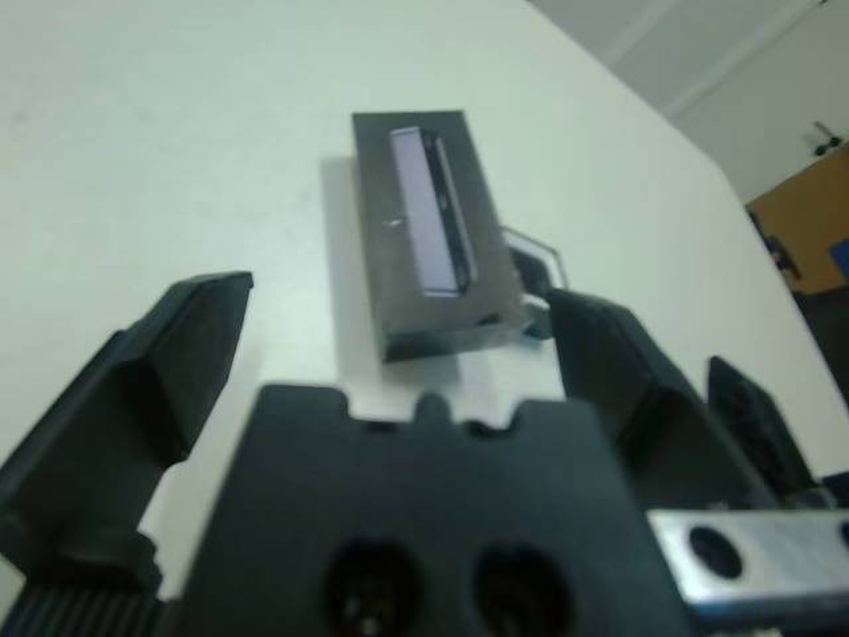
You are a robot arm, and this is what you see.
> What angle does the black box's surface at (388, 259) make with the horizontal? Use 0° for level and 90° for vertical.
24°
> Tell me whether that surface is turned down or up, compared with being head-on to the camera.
up
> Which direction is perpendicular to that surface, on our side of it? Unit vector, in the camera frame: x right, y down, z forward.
[0.18, -0.42, -0.89]
